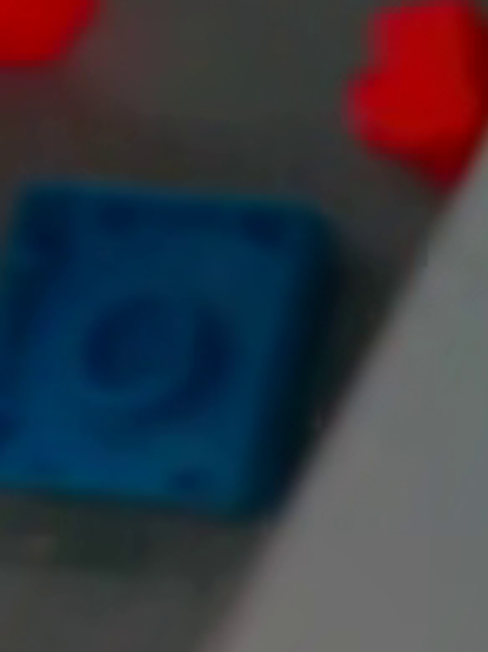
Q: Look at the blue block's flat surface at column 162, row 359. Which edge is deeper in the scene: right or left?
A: the left edge
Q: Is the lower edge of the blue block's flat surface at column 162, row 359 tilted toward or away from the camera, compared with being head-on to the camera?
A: toward the camera
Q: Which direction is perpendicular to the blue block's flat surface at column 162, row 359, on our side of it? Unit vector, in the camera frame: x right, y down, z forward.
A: [-0.37, -0.25, -0.89]
